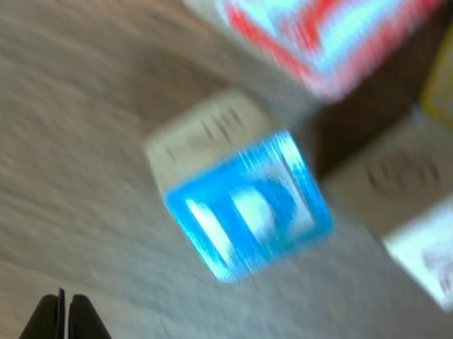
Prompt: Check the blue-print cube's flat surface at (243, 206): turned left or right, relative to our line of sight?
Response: Right.

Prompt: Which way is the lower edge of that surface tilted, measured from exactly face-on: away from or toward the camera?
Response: Away.

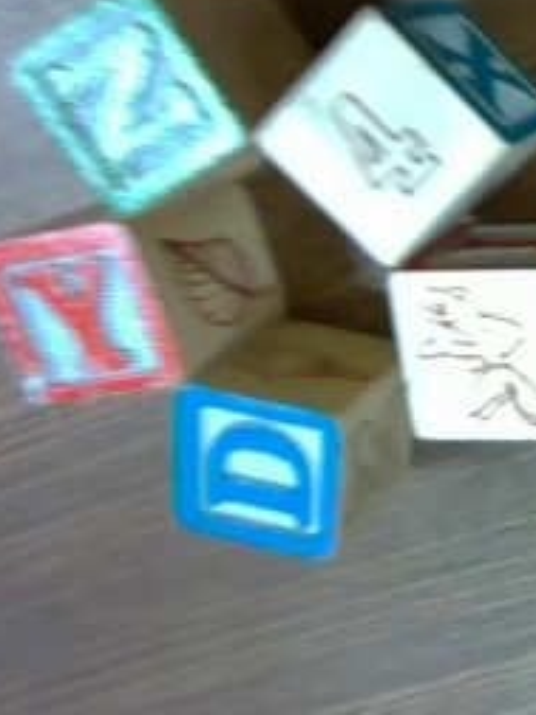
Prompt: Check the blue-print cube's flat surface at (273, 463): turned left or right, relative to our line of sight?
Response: Left.

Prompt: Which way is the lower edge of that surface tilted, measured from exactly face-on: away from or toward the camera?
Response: Away.

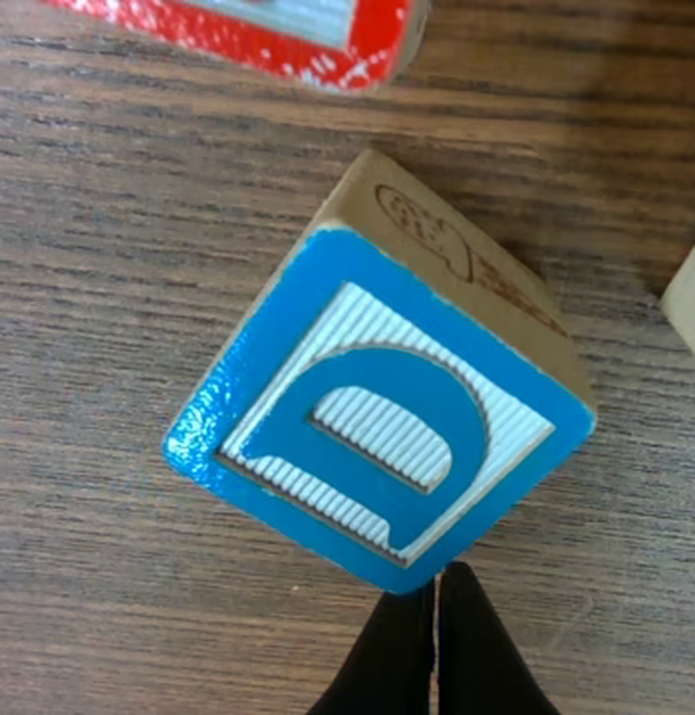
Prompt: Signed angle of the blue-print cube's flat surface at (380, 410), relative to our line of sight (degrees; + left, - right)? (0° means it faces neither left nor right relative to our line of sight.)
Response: 2

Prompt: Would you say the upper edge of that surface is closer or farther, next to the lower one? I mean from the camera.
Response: Closer.

